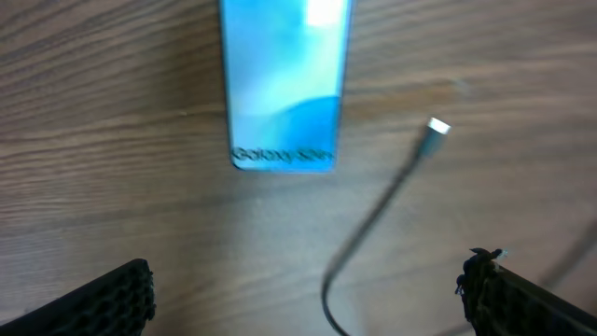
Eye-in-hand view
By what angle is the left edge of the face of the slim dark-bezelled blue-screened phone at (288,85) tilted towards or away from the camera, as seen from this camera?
2° towards.
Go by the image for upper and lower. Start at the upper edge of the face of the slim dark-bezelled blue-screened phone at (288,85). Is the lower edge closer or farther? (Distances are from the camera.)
Farther.
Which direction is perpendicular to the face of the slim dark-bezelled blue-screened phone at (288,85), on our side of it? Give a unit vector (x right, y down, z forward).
x=0.06, y=0.48, z=-0.88
